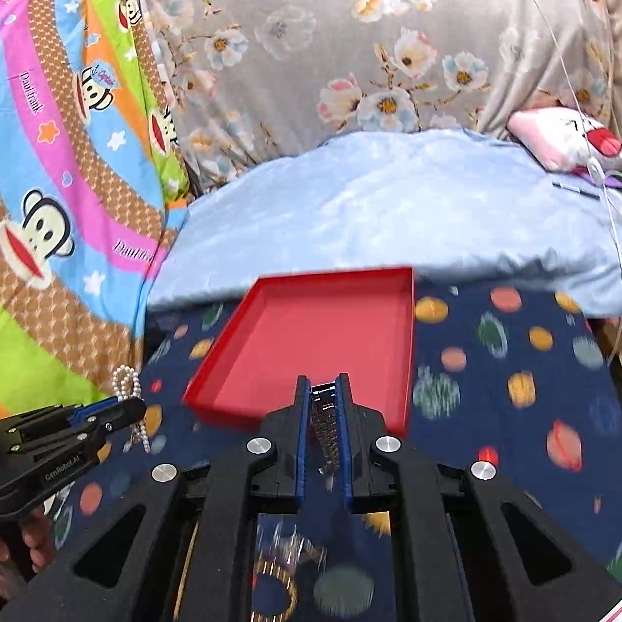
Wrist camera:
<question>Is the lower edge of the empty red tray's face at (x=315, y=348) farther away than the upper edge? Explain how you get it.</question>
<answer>Normal (right, down, forward): [-0.26, -0.75, -0.61]
Result: no</answer>
